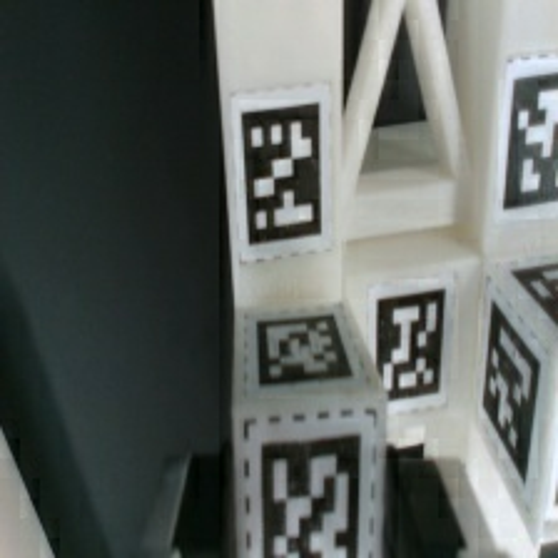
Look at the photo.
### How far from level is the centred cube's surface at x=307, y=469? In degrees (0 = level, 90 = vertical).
6°

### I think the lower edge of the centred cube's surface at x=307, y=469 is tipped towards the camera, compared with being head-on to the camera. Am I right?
no

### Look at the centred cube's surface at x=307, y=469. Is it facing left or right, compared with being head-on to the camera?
right

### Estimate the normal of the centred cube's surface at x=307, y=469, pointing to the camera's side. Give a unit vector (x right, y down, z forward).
[0.09, 0.30, -0.95]

